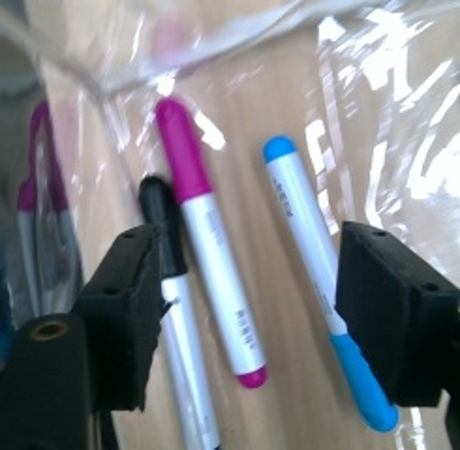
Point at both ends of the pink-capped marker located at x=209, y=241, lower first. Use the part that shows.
x=255, y=387 and x=165, y=99
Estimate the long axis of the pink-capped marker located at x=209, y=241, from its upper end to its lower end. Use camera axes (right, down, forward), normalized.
x=0.30, y=0.95, z=-0.03
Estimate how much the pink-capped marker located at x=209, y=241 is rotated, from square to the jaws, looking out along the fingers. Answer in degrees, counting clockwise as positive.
-19
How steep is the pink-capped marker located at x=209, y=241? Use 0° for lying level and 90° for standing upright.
3 degrees
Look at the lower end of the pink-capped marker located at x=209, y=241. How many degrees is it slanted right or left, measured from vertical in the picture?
17 degrees right
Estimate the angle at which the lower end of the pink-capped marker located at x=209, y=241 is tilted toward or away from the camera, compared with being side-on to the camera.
1 degree toward
